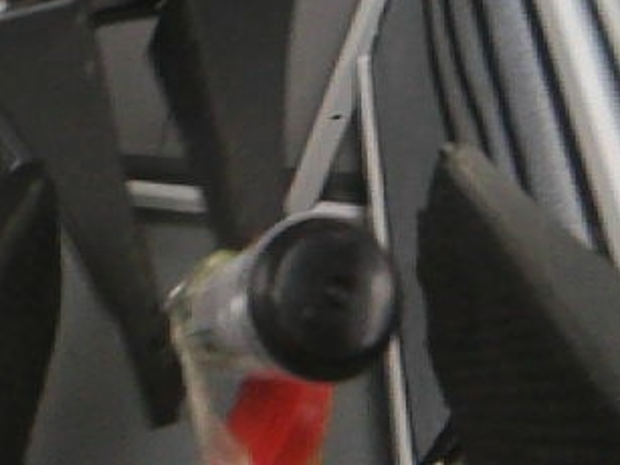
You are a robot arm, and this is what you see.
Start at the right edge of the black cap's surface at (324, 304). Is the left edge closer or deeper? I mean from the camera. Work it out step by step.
Normal (right, down, forward): x=0.33, y=0.04, z=-0.94
Result: closer
